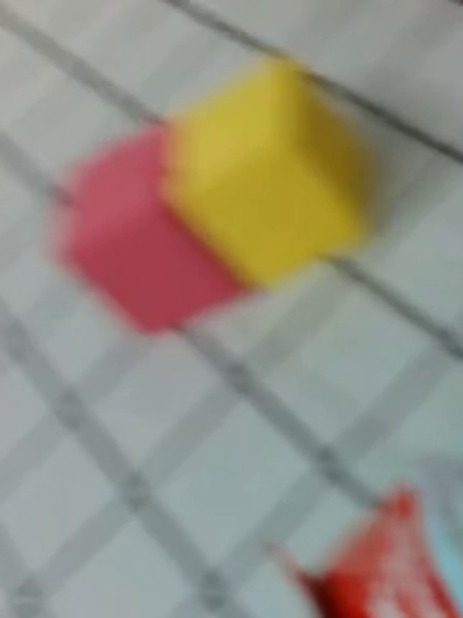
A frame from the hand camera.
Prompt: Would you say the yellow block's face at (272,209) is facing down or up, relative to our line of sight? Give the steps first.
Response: Normal (right, down, forward): (-0.01, 0.70, -0.72)
Result: down

